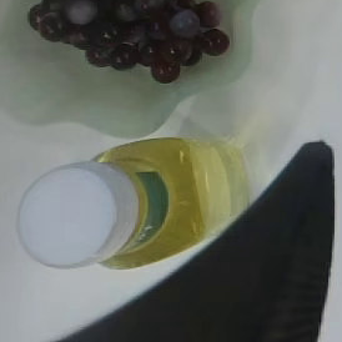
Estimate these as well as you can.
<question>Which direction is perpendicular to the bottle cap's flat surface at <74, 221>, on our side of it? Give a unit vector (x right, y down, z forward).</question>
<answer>x=-0.27, y=0.01, z=-0.96</answer>
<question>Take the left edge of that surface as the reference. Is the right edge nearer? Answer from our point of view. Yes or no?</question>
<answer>yes</answer>
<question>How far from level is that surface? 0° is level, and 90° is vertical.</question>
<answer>2 degrees</answer>
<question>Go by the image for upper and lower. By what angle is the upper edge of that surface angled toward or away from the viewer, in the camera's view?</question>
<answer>toward by 4 degrees</answer>
